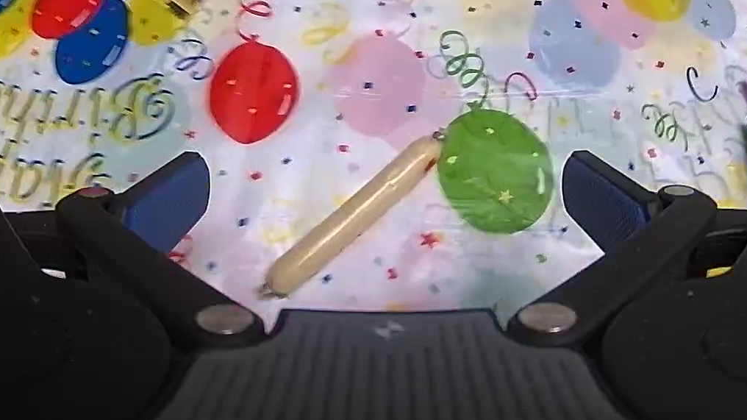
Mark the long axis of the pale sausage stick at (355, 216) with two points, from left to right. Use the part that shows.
(261, 296) and (447, 133)
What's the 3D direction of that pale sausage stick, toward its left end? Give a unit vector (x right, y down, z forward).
(-0.72, 0.66, -0.20)
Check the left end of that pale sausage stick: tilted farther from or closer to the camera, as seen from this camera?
closer
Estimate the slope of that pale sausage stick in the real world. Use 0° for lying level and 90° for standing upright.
1 deg
